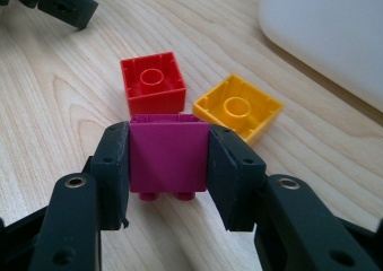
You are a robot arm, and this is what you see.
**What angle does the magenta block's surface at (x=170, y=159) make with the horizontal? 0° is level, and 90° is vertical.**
43°

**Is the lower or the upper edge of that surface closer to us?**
upper

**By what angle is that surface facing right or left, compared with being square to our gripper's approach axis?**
2° left

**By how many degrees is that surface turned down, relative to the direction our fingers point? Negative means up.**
-8

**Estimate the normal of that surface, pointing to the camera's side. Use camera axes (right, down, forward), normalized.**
x=0.15, y=0.17, z=-0.97

